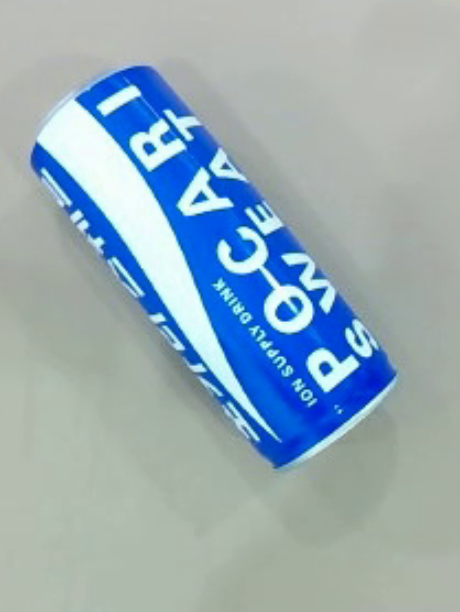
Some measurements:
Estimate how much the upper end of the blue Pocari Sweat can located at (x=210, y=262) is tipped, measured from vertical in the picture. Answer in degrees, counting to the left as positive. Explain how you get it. Ends: upper (x=74, y=92); lower (x=343, y=434)
Result: 38
